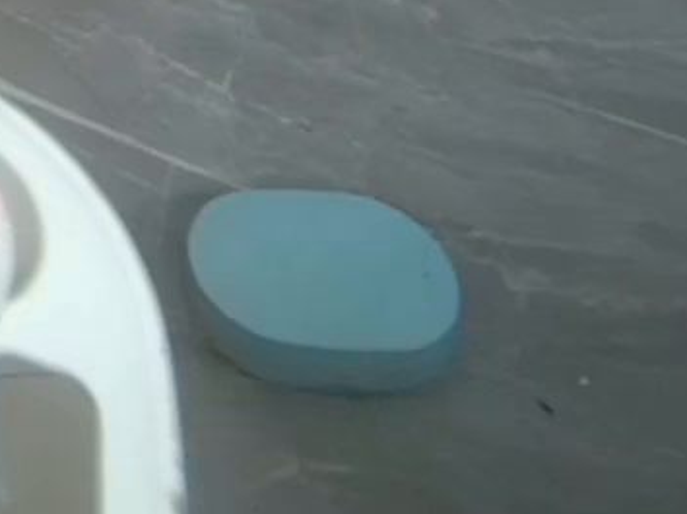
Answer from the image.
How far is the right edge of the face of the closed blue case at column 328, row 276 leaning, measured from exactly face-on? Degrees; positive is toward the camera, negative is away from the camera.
-7

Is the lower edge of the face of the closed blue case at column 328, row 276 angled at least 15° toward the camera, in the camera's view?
Yes.

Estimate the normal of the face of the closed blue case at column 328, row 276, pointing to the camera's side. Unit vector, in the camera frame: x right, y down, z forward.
(0.11, -0.55, -0.83)

